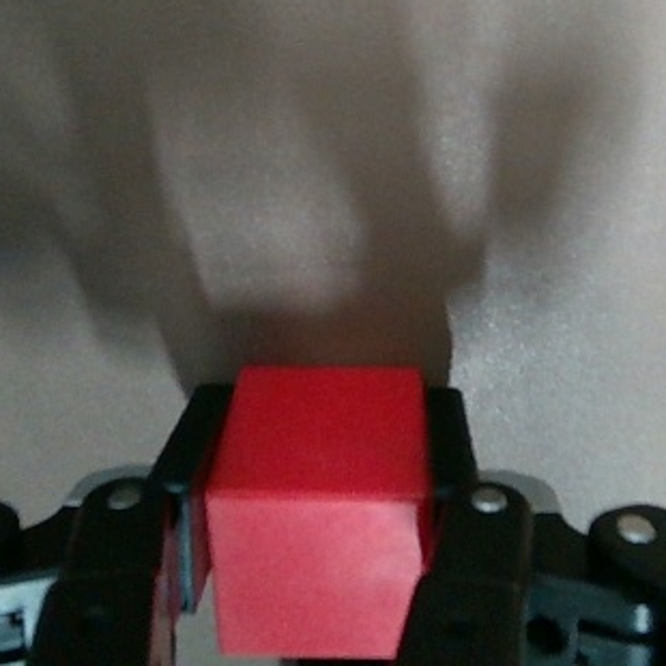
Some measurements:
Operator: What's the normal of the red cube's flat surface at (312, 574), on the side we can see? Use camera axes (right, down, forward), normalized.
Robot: (-0.02, 0.47, -0.88)
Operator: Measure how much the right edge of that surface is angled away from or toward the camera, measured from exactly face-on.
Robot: 2 degrees toward the camera
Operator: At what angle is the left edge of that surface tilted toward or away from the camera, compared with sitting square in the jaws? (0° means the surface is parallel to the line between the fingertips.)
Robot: 2 degrees toward the camera
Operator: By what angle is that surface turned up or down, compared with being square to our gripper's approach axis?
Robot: 11 degrees down
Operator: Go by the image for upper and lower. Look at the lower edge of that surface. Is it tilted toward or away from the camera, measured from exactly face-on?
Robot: away from the camera
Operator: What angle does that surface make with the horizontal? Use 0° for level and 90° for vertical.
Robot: 8 degrees
